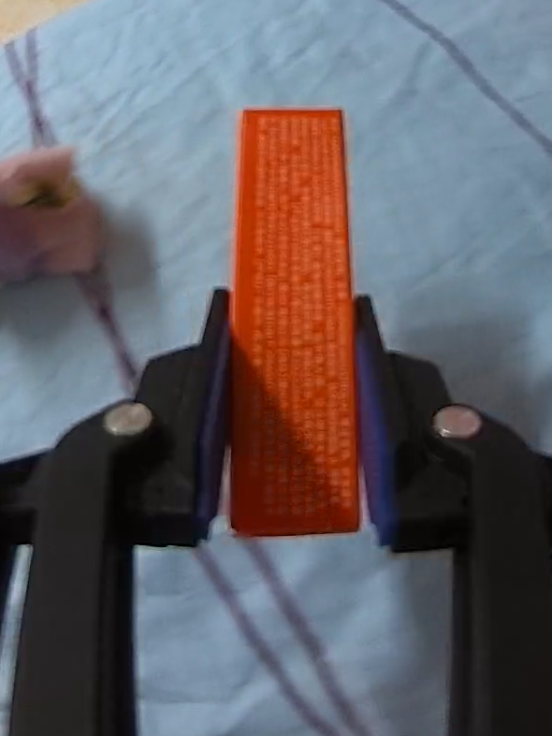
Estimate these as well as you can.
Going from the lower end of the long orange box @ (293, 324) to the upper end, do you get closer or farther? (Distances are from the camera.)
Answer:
farther
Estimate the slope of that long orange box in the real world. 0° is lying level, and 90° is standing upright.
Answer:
6 degrees
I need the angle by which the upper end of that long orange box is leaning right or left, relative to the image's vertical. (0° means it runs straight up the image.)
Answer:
left by 2 degrees
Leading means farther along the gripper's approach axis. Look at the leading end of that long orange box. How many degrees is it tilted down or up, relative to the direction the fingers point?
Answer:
up by 45 degrees
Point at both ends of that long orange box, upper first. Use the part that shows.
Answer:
(287, 108) and (299, 537)
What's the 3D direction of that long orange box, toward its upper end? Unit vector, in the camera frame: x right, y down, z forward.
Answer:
[-0.02, -0.98, 0.18]
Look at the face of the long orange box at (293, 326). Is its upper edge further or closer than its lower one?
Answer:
further
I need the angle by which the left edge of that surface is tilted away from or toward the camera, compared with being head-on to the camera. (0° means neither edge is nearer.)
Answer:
toward the camera by 2 degrees
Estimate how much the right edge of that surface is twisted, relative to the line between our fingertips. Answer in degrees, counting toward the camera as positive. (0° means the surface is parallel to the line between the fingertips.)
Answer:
0
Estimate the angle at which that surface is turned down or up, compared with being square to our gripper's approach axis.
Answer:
up by 45 degrees
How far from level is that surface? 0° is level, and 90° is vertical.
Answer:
10 degrees
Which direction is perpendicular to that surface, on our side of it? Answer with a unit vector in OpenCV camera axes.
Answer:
[0.00, -0.18, -0.98]
